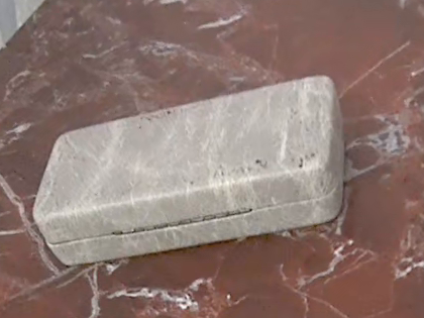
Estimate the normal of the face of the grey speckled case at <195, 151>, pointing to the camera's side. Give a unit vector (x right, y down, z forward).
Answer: [-0.33, -0.75, -0.57]
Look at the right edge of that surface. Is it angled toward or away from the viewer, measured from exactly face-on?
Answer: toward
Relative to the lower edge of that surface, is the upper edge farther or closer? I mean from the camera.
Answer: farther
